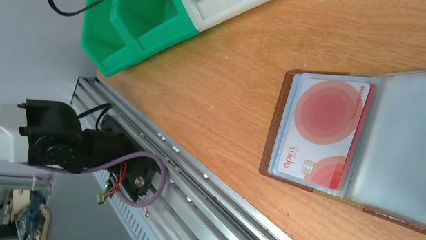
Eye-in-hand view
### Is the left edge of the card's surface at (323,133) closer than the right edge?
No

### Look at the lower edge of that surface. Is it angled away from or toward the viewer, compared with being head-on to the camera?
Toward the viewer

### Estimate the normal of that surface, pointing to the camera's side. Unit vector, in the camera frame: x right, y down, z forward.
[-0.65, -0.21, -0.73]

